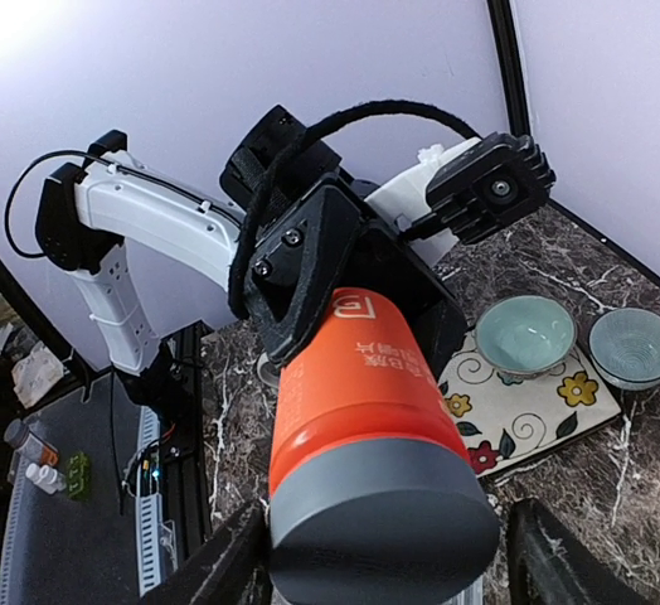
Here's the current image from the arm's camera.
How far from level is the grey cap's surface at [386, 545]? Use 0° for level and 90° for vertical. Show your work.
Normal (right, down, forward): [0.03, 0.28, -0.96]
Up: [-0.34, -0.71, -0.61]
Result: 68 degrees
